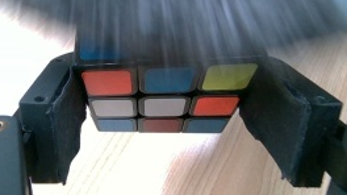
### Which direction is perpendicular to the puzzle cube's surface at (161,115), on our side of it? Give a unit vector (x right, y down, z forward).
x=0.12, y=0.69, z=-0.72

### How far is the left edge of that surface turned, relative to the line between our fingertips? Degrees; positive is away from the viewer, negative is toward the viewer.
-2

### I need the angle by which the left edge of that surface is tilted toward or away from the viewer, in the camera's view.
Toward by 8°

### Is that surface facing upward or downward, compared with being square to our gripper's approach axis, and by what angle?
Down by 19°

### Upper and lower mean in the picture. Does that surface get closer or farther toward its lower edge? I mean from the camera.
Farther

